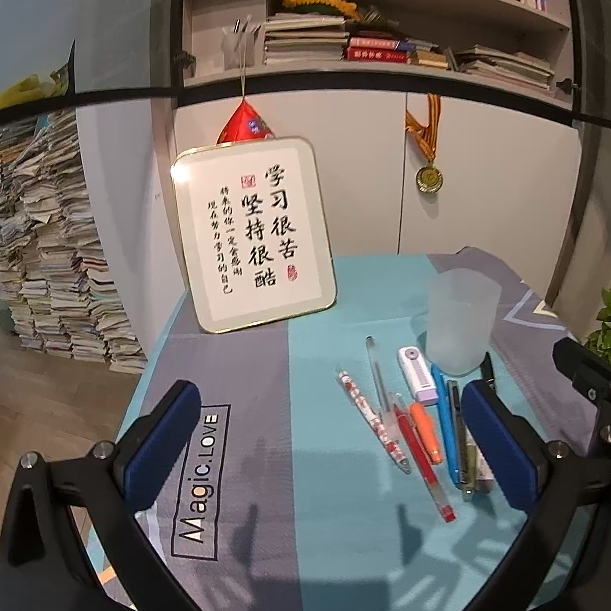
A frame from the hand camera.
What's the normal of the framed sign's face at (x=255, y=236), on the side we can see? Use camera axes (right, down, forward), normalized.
[0.23, 0.13, -0.96]
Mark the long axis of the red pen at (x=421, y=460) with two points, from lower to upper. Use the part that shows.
(x=450, y=522) and (x=391, y=396)
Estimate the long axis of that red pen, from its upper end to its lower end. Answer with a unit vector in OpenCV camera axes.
[0.17, 0.57, -0.80]
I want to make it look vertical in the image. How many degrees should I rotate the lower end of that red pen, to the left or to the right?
Turn it 25° to the left.
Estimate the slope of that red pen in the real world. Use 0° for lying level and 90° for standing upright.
1°.
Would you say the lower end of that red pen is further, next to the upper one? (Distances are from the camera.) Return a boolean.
False
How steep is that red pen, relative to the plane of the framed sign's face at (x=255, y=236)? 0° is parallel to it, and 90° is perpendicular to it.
63°.
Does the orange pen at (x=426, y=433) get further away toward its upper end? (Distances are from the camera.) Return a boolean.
True
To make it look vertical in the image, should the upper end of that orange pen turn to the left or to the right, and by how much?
Turn it 21° to the right.
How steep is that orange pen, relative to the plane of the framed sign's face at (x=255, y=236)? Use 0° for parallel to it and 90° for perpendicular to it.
60°.
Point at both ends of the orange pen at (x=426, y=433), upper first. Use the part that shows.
(x=414, y=401) and (x=438, y=464)
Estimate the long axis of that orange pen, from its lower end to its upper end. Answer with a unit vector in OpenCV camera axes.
[-0.08, -0.60, 0.79]
